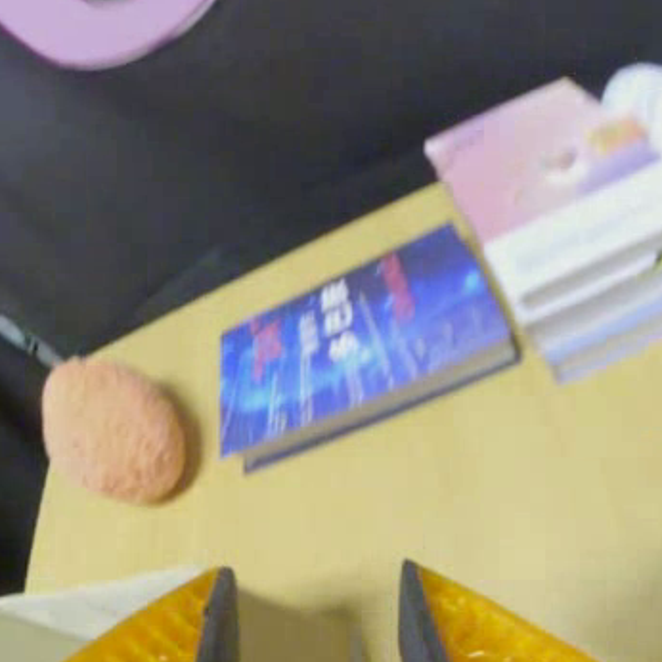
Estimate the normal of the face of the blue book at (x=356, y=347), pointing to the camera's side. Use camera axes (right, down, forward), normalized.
[-0.48, -0.60, -0.64]

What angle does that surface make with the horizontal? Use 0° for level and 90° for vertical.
2 degrees

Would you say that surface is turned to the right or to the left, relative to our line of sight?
Left

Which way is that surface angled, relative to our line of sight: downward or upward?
Up

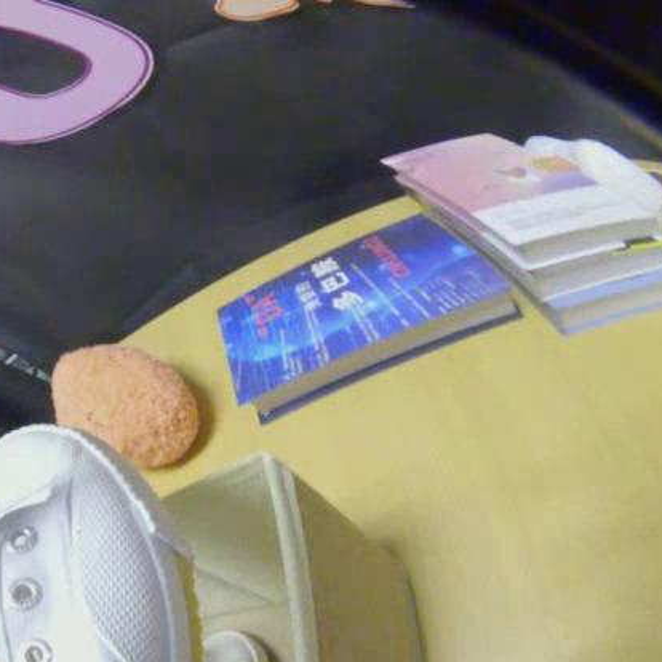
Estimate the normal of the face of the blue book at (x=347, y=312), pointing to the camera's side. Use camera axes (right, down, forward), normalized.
[-0.45, -0.64, -0.62]

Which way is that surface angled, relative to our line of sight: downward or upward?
Up

